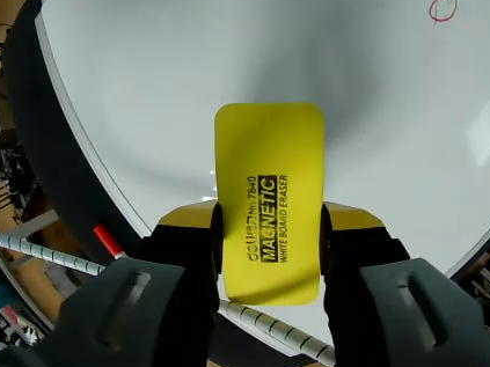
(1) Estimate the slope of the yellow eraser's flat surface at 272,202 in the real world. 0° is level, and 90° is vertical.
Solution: 9 degrees
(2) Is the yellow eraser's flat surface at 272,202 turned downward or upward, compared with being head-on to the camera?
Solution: Down
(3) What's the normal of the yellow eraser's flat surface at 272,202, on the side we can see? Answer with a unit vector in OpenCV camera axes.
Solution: x=-0.12, y=0.19, z=-0.97
